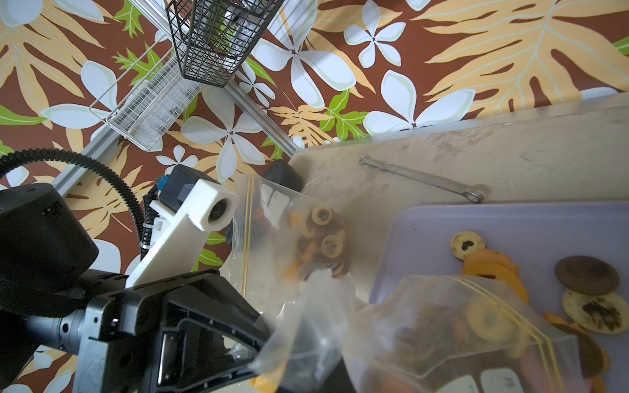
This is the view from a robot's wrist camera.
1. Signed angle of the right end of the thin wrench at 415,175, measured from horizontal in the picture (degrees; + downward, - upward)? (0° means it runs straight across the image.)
17
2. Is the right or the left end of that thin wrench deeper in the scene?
The left end.
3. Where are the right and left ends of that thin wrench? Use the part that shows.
484,196 and 359,158
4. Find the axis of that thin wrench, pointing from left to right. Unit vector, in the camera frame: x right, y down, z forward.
x=0.38, y=0.30, z=-0.87
